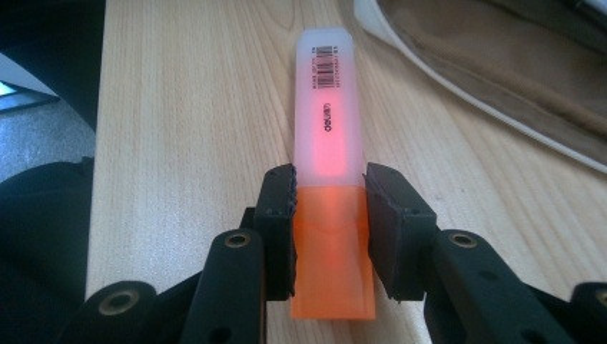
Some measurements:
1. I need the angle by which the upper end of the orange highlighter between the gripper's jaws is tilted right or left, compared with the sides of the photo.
2 degrees left
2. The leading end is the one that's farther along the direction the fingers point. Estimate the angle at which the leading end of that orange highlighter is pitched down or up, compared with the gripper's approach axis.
43 degrees up
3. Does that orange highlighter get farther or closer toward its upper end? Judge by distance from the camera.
farther
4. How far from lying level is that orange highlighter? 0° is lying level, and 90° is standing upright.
5 degrees
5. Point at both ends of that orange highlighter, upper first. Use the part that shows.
(325, 28) and (335, 318)
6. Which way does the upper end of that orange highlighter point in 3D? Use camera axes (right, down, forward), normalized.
[0.01, -0.87, 0.49]
